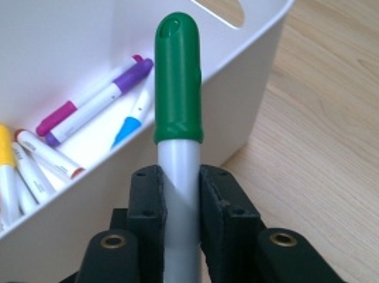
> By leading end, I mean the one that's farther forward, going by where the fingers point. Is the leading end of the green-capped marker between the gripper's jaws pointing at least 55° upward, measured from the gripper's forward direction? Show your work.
Ends: upper x=177, y=13; lower x=178, y=142
Axis, lower to upper (right, down, forward): (-0.02, -0.97, 0.22)
Fingers: (-0.12, -0.22, 0.97)
Result: yep
